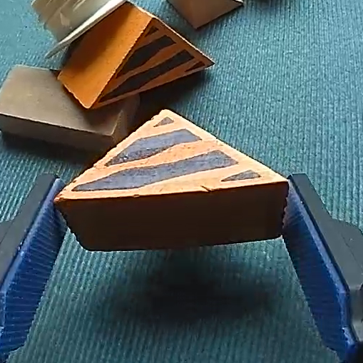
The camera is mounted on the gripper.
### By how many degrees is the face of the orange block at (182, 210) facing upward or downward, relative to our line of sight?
downward by 47°

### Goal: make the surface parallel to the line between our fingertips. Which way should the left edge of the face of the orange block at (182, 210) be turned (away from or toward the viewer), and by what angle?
0°

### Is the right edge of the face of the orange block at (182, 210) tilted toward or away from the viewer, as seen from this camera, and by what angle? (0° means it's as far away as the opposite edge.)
0°

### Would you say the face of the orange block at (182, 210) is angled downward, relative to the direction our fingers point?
yes

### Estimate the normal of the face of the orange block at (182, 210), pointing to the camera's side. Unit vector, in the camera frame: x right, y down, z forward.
[0.00, 0.69, -0.73]

